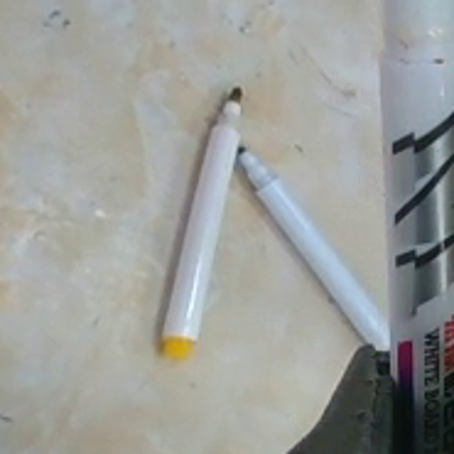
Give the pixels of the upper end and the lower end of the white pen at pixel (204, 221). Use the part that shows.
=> (234, 86) and (174, 357)
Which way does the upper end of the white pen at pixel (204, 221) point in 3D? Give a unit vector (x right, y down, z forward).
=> (0.20, -0.93, 0.32)
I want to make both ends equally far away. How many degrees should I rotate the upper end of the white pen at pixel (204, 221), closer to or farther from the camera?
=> turn it closer to the camera by 19°
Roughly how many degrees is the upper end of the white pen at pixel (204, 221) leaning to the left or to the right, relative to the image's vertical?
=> to the right by 12°
